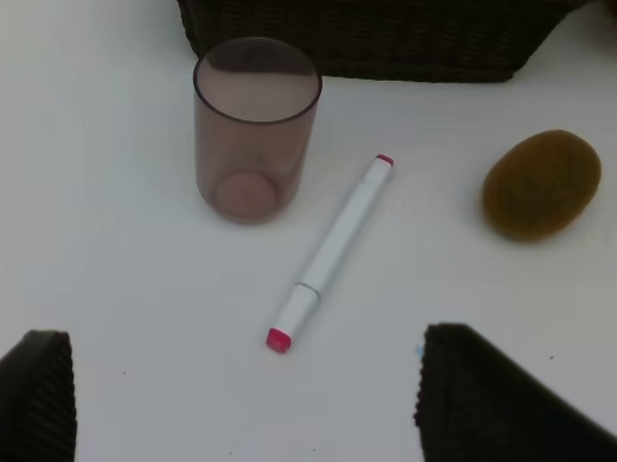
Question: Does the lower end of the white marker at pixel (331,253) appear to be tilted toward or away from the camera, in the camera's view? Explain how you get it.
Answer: Ends: lower (274,350); upper (387,156)
Axis, upper to lower (right, down, forward): (-0.44, 0.70, -0.56)
Result: toward

